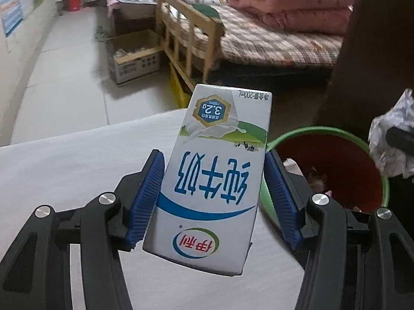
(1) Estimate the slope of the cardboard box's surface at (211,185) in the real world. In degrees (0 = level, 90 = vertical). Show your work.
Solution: Normal (right, down, forward): x=-0.11, y=-0.41, z=-0.91
Up: x=0.07, y=-0.61, z=-0.79
Result: 17 degrees
